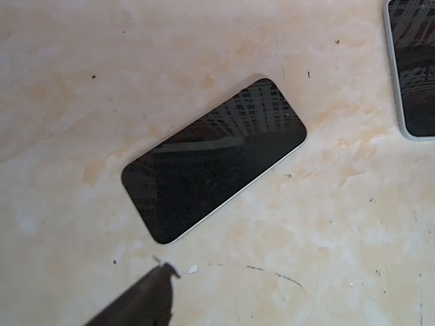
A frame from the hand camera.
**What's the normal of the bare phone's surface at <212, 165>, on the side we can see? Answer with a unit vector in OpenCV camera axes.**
x=-0.18, y=-0.16, z=-0.97

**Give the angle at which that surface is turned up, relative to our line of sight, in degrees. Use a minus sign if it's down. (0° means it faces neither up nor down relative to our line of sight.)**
9

